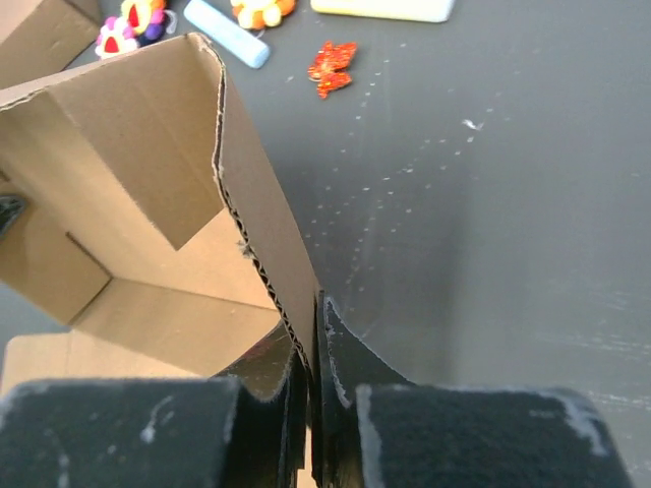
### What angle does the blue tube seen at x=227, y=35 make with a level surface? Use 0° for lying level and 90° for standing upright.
3 degrees

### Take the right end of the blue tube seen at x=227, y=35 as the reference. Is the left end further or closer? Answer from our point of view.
further

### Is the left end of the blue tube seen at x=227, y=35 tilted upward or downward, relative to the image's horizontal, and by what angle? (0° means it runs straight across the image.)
upward by 31 degrees

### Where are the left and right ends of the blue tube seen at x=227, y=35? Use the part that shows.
x=184, y=9 and x=267, y=59

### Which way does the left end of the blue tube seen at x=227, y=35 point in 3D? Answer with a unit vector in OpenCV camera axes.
x=-0.70, y=-0.58, z=0.42

